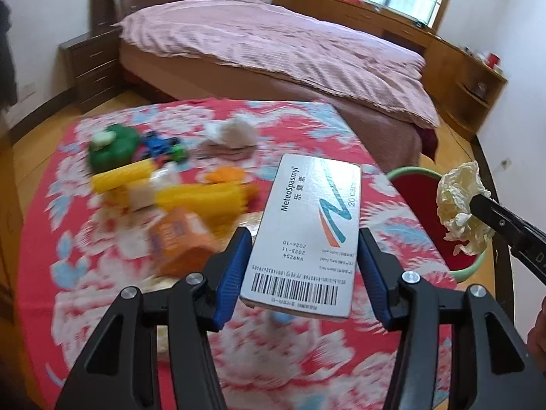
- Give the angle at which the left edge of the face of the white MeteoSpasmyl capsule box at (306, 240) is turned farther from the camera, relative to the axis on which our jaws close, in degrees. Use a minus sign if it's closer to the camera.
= -4
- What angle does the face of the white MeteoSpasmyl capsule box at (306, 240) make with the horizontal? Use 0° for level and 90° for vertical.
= 10°
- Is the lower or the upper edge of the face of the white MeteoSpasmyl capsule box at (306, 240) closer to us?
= the lower edge
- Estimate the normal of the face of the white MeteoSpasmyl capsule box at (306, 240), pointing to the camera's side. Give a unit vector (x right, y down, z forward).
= (-0.03, -0.54, -0.84)
